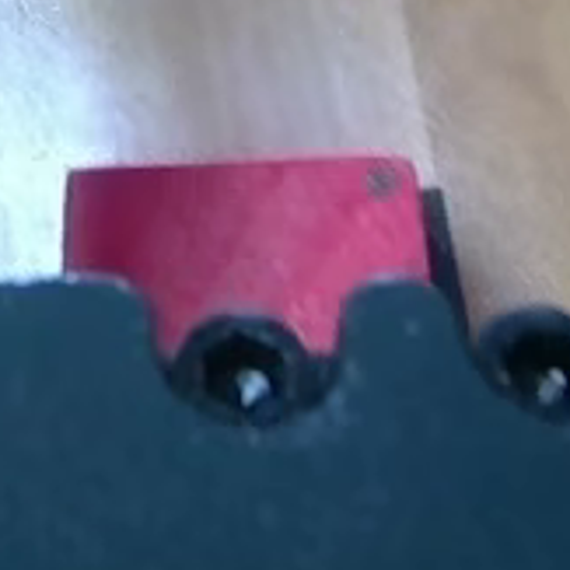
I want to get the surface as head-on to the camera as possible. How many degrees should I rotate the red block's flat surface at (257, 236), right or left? turn it right by 7°
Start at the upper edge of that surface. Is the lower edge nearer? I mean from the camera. yes
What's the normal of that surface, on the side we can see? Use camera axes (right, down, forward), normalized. [-0.10, -0.18, -0.98]
